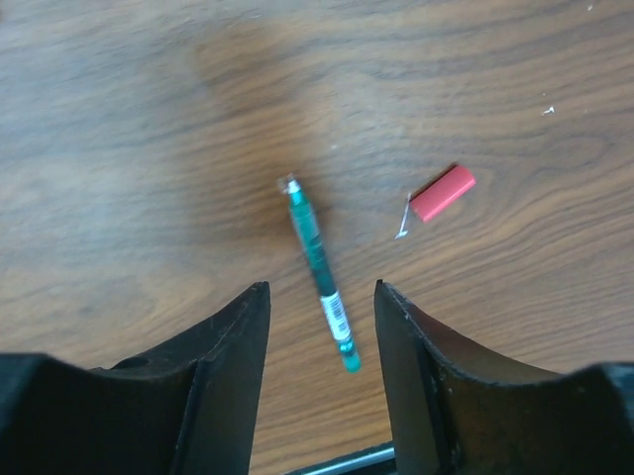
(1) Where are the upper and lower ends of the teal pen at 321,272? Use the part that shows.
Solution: 288,176 and 355,371
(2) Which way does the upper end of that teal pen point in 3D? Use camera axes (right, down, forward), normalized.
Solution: x=-0.28, y=-0.84, z=-0.47
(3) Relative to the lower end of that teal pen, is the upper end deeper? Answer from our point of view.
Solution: no
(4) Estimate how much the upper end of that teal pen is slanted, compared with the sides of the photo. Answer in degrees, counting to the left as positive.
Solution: 19
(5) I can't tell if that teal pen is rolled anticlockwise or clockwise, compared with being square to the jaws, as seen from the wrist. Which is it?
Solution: anticlockwise
